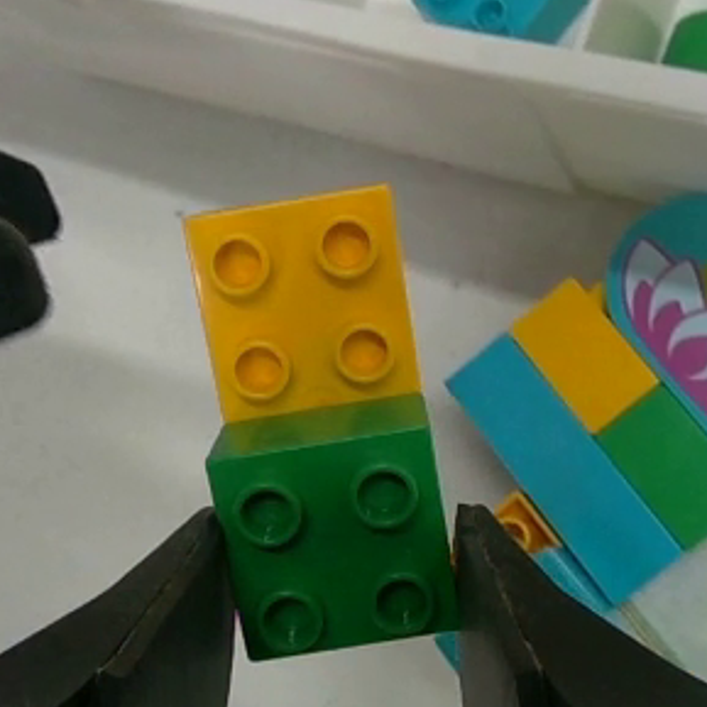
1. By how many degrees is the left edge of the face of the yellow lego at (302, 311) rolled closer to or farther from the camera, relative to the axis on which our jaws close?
1 degree farther
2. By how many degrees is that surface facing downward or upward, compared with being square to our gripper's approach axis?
42 degrees up
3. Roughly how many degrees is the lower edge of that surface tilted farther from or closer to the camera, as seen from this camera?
3 degrees farther
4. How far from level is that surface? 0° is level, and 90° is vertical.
25 degrees
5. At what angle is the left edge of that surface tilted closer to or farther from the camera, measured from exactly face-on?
6 degrees farther
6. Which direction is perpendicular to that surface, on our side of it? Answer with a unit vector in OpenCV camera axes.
x=-0.05, y=0.09, z=-0.99
